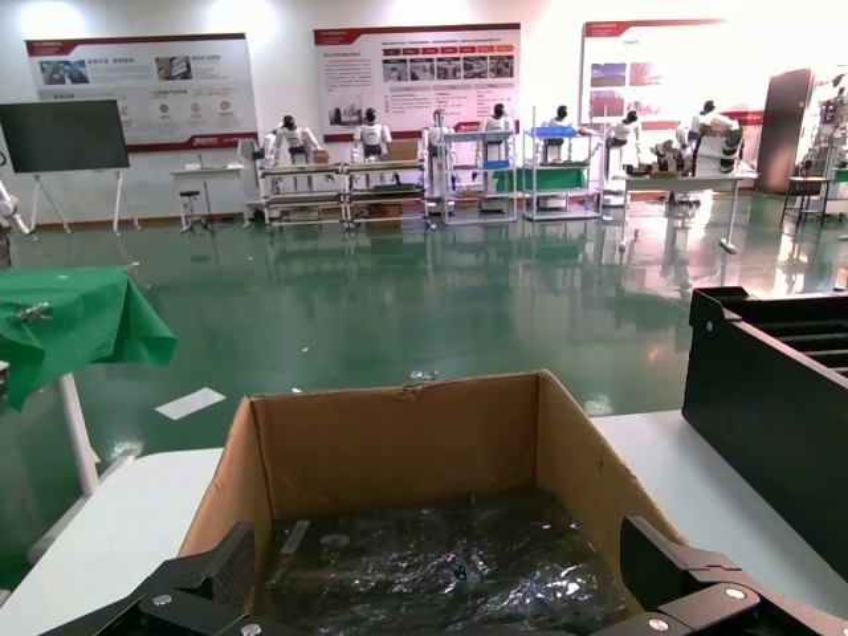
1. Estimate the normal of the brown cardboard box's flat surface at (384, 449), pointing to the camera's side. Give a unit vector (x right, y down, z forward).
(0.10, 0.31, -0.94)
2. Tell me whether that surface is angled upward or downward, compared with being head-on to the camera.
Downward.
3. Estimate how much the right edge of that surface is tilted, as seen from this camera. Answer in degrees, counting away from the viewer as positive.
2
